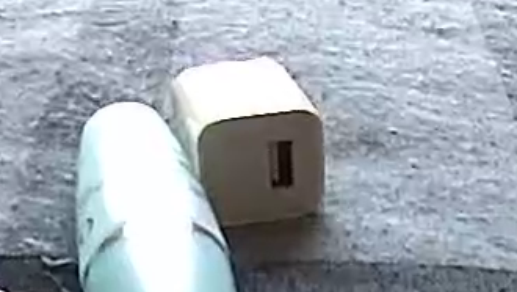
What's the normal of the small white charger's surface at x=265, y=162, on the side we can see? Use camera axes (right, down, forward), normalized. x=0.28, y=0.29, z=-0.92
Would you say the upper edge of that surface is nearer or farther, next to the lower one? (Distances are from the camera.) Nearer.
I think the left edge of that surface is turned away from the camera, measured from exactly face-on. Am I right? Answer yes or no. No.
